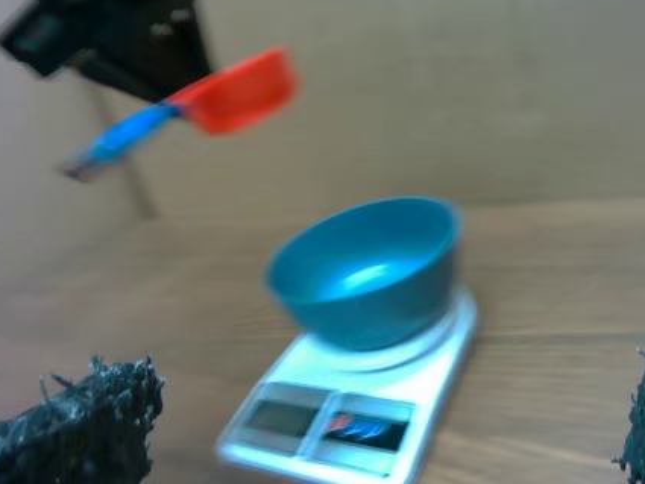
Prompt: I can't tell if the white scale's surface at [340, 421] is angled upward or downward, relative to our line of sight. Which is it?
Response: up

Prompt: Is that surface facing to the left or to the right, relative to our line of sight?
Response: left

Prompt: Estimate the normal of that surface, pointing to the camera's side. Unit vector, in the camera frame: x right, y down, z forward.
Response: x=-0.36, y=-0.81, z=-0.46

